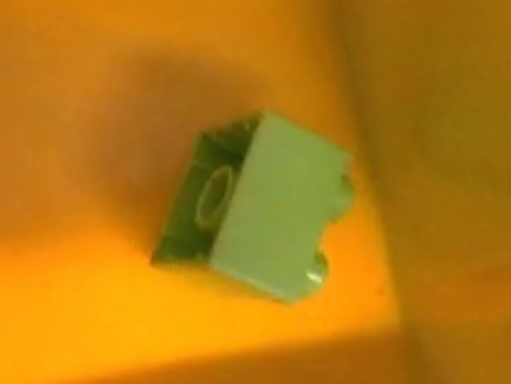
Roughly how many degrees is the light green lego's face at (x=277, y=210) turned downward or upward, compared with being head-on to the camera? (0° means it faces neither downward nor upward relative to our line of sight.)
8° upward
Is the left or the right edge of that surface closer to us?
the left edge
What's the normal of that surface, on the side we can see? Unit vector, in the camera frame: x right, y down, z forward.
[0.26, -0.15, -0.96]
